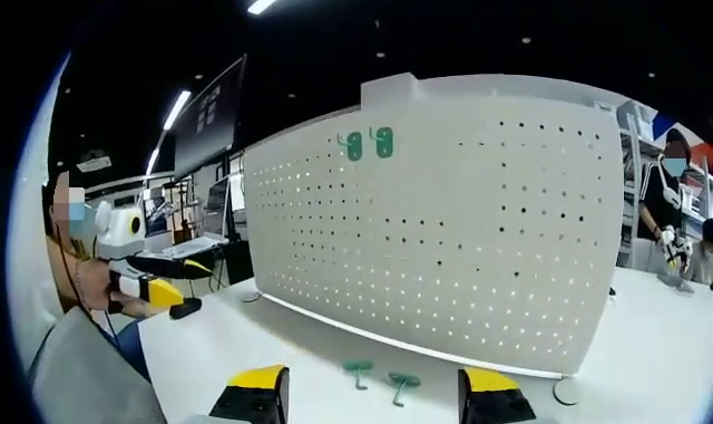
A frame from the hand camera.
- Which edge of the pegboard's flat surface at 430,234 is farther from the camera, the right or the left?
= the left edge
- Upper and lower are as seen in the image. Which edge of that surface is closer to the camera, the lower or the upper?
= the upper edge
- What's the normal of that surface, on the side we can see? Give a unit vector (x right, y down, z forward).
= (-0.57, 0.09, -0.82)
